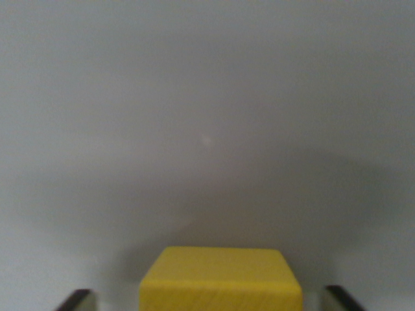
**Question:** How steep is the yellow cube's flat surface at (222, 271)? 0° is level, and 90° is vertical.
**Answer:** 88°.

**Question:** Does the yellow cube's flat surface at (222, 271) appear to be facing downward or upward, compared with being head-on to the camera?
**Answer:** Up.

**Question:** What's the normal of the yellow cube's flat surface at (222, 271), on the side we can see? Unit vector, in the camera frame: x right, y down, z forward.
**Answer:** (0.05, -1.00, -0.03)

